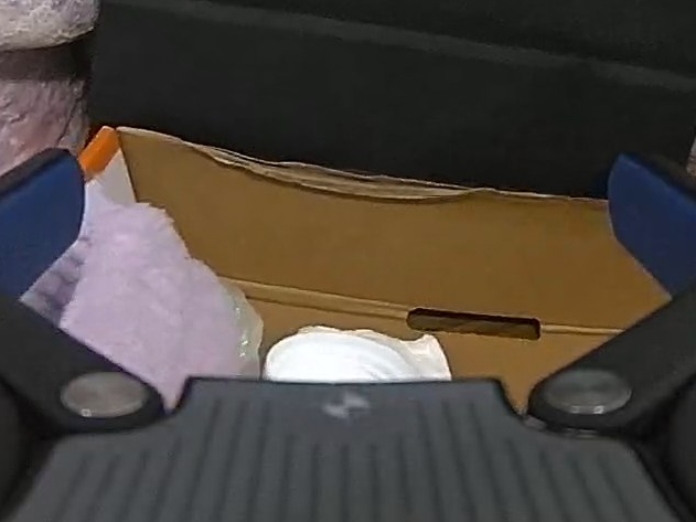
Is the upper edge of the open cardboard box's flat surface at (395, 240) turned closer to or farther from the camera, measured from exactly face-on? closer
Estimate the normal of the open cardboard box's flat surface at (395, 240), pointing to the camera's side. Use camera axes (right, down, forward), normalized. [-0.04, 0.56, -0.83]
